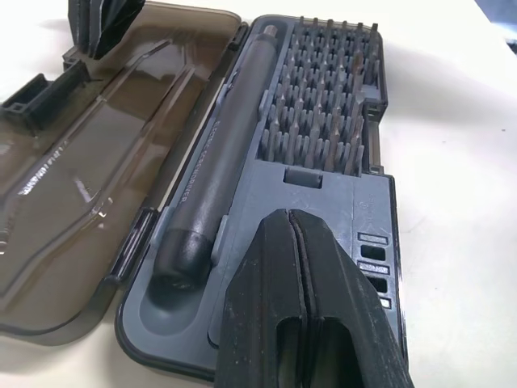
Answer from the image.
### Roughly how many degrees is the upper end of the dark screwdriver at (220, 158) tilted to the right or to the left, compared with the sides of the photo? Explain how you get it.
Ends: upper (271, 25); lower (173, 286)
Result: Right by 21 degrees

